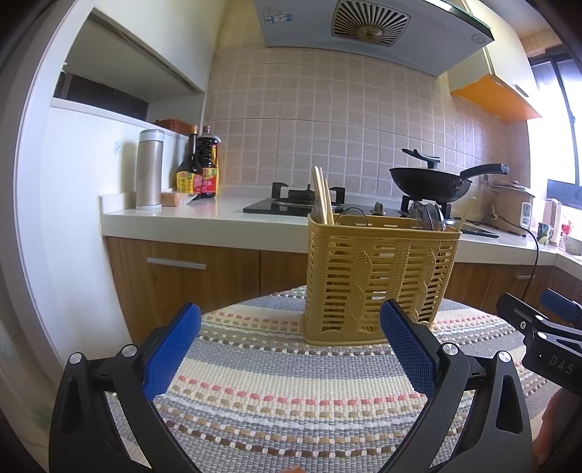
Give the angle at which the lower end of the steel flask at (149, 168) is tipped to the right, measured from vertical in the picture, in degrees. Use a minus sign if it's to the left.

-2

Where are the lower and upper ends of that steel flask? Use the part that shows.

(149, 208) and (152, 129)

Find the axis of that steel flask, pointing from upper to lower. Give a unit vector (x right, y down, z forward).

x=-0.05, y=0.97, z=0.23

